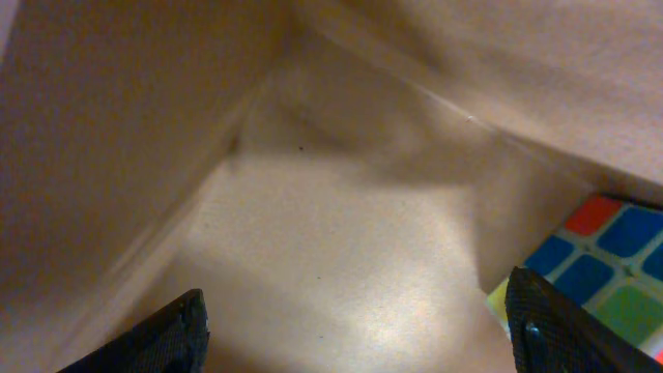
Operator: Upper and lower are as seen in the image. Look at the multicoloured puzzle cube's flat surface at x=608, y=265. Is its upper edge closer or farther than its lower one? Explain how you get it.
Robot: Normal (right, down, forward): (-0.72, -0.63, -0.31)
Result: Farther.
